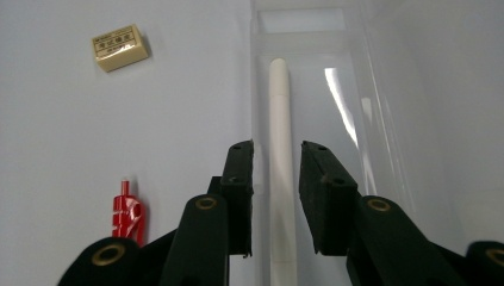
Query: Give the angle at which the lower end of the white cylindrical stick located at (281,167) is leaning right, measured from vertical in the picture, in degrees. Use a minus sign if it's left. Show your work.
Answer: Ends: lower (284,285); upper (278,58)
Result: 2
